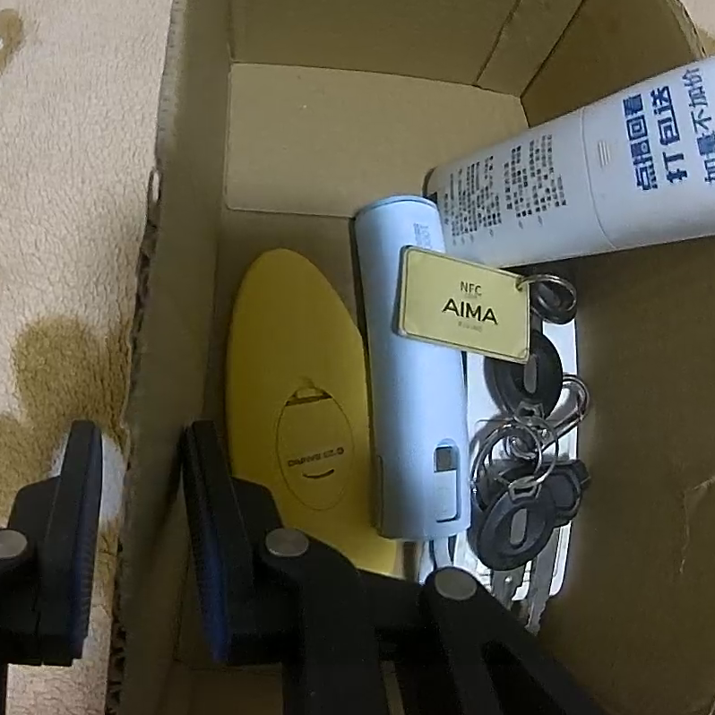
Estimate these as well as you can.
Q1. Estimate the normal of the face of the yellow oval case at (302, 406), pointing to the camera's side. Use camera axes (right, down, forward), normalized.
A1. x=0.16, y=-0.15, z=-0.97

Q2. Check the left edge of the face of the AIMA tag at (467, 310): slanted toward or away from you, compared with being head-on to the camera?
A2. toward me

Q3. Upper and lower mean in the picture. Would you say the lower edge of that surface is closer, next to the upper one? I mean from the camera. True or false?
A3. true

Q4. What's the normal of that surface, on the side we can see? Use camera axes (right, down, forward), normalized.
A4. x=0.28, y=-0.15, z=-0.95

